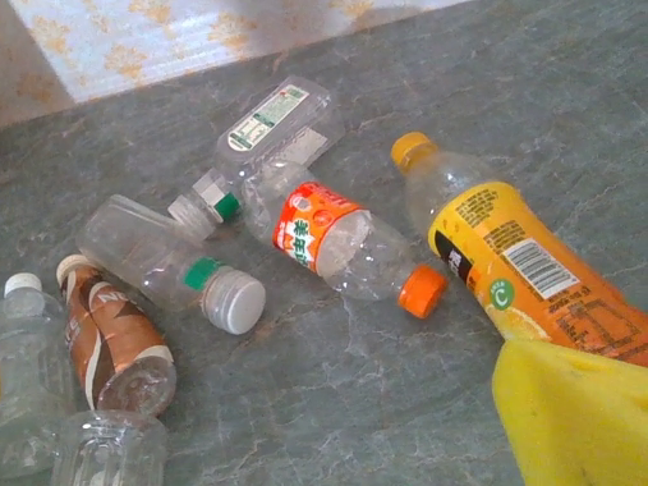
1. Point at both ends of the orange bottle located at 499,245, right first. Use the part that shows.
633,375 and 394,144
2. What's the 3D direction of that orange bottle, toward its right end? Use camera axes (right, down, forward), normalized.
x=0.42, y=0.66, z=-0.62
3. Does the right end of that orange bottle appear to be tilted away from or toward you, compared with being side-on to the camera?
toward
